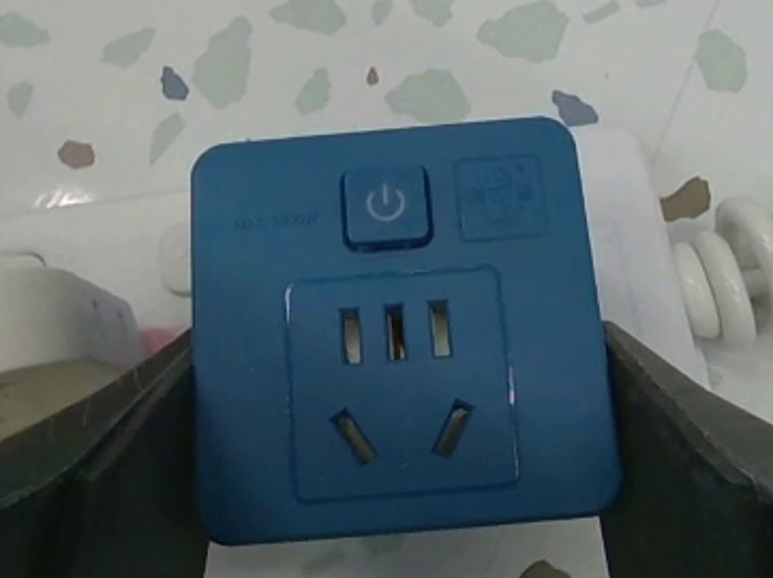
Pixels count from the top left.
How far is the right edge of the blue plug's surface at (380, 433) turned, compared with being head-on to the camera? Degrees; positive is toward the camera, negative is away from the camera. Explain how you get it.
Normal (right, down, forward): (-0.03, -0.22, -0.98)
Result: 2

